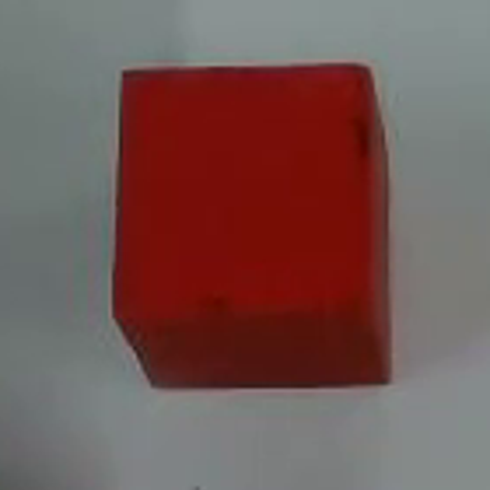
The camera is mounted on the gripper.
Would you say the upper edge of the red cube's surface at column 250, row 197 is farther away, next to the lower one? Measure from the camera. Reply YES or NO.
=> YES
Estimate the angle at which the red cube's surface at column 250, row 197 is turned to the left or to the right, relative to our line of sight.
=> 7 deg left.
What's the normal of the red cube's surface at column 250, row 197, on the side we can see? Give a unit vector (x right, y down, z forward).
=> x=-0.12, y=-0.36, z=-0.93
